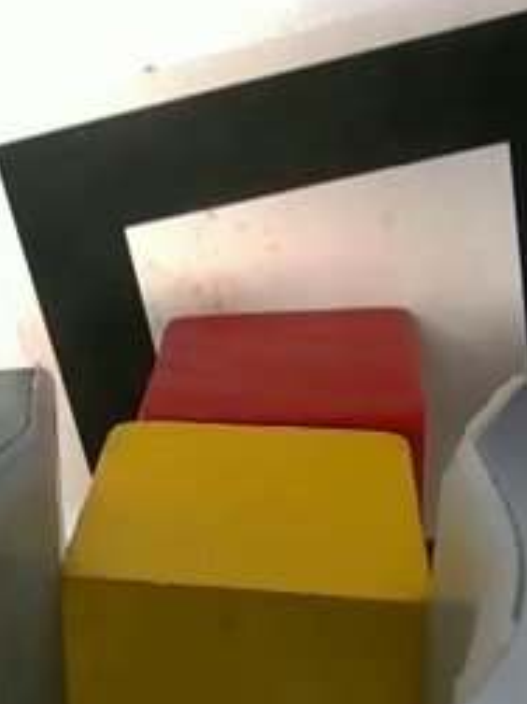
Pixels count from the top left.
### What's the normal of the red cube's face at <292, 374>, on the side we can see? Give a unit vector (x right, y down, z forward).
(-0.03, -0.93, -0.37)

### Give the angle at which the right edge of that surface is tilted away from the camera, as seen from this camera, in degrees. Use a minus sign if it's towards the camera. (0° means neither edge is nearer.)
-3

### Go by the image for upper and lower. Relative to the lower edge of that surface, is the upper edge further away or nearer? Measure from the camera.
further away

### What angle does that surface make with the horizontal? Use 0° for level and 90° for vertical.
88 deg

